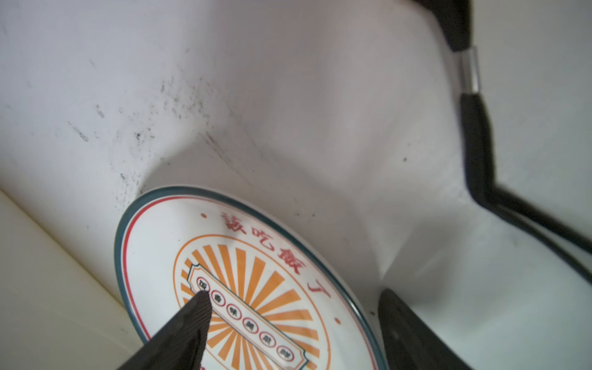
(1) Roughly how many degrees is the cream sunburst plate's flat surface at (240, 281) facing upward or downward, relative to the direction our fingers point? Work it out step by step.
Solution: Normal (right, down, forward): [-0.32, 0.31, -0.90]
Fingers: [0.00, -0.45, 0.89]
Result: 8 degrees up
